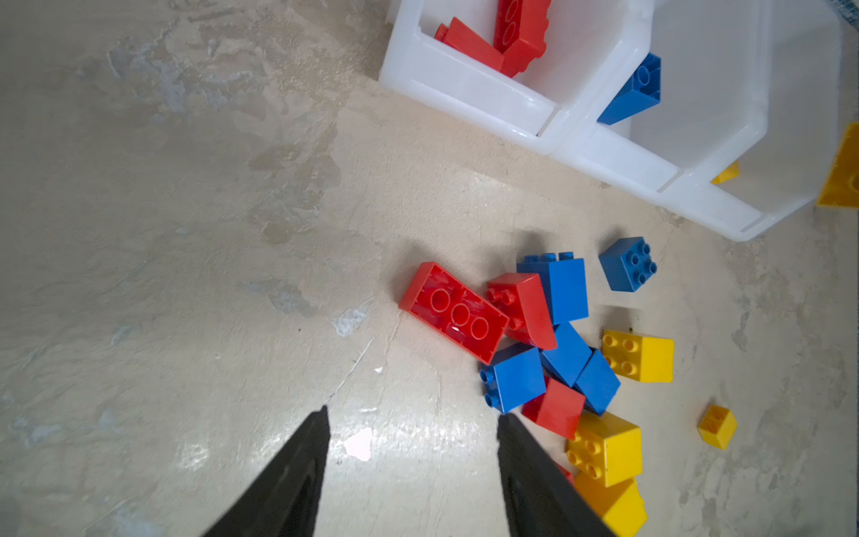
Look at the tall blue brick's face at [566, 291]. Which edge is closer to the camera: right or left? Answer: the left edge
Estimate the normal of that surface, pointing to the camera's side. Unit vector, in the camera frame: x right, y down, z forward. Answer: [0.37, 0.01, -0.93]
